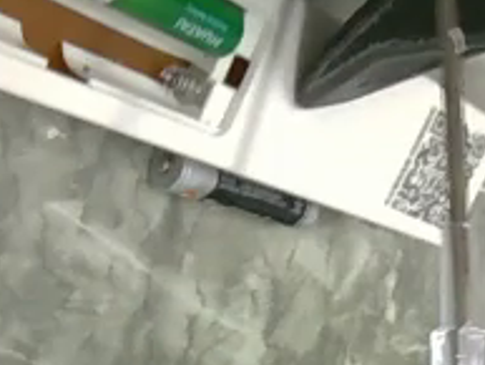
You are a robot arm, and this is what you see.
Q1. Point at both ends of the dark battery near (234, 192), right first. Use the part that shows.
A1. (315, 217) and (149, 165)

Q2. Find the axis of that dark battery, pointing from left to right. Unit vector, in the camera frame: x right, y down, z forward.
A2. [0.70, 0.21, 0.68]

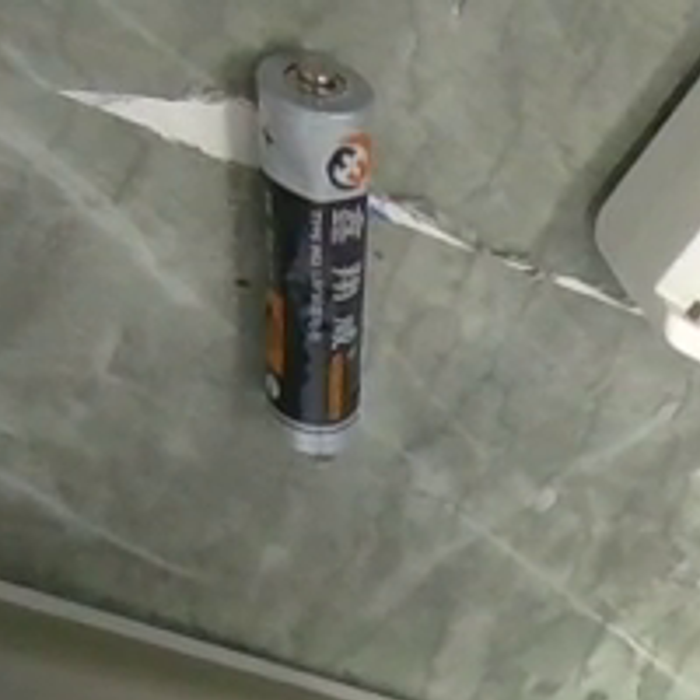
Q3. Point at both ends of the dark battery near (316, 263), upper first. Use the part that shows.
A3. (318, 54) and (315, 455)

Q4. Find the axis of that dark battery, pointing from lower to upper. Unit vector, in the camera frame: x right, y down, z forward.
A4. [0.07, -0.79, -0.61]

